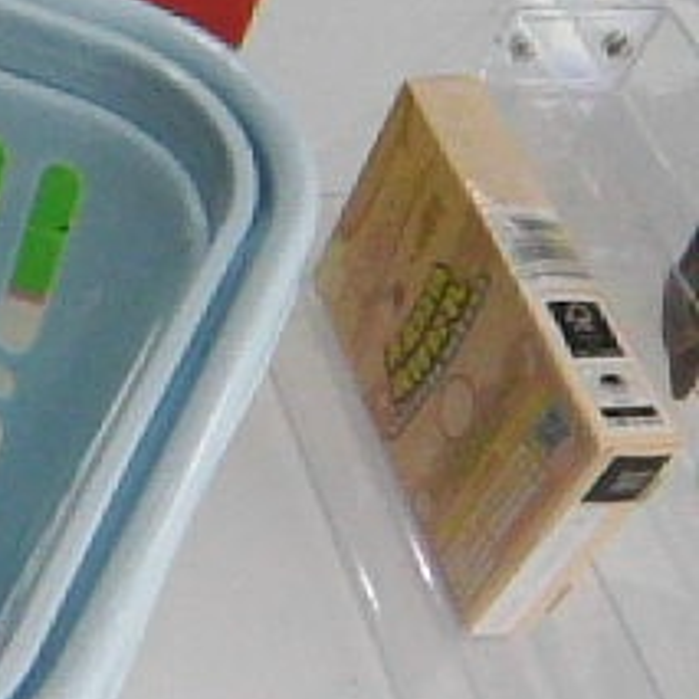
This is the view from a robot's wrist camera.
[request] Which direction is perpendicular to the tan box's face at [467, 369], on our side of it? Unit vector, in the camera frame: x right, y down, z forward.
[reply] (-0.88, -0.02, -0.47)
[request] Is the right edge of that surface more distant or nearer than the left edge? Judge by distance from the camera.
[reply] nearer
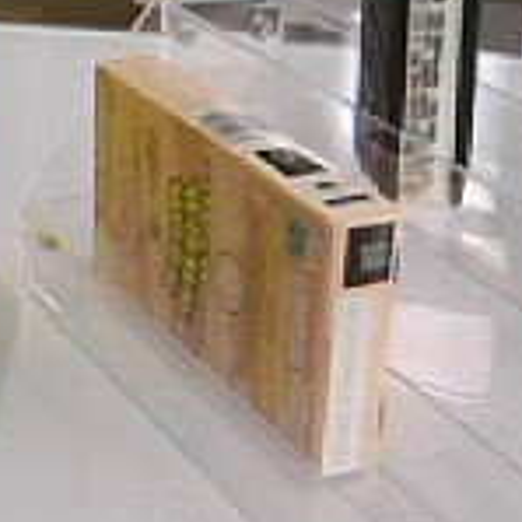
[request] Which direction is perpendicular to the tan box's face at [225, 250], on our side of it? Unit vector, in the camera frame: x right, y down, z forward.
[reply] (-0.87, 0.15, -0.48)
